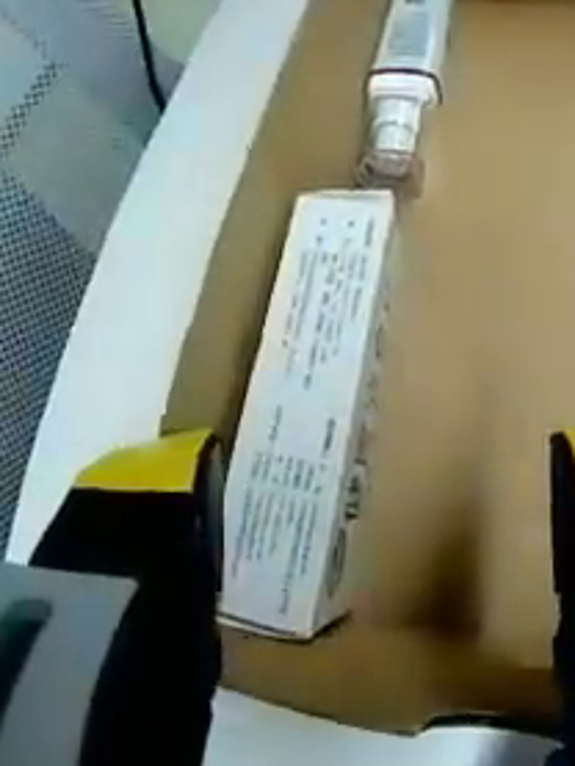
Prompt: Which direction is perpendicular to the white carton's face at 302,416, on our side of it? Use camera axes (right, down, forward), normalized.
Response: x=-0.25, y=-0.24, z=-0.94

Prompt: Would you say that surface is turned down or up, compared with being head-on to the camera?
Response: up

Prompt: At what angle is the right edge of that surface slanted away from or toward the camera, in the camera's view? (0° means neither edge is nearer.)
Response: toward by 14°

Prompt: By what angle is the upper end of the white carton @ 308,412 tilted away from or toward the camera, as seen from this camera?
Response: away by 9°

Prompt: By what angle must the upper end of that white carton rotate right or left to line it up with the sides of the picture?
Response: turn it left by 11°

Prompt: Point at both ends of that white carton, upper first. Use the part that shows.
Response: 355,186 and 265,634

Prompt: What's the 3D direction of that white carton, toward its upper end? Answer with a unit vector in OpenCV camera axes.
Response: x=0.21, y=-0.96, z=0.18

